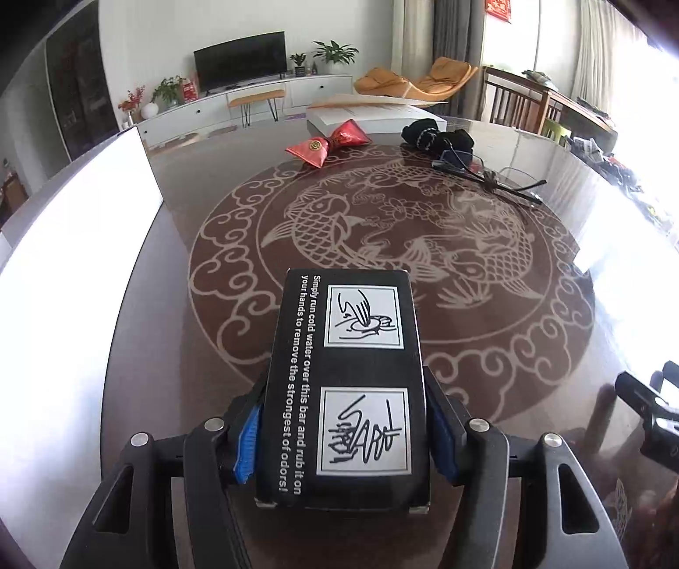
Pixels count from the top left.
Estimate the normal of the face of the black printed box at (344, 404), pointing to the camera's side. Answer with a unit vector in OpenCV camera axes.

(-0.01, -0.66, -0.75)

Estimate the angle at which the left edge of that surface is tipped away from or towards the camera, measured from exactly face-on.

0°

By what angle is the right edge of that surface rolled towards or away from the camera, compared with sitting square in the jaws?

towards by 1°

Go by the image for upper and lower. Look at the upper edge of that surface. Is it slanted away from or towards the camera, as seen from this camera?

away

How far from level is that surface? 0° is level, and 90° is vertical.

1°

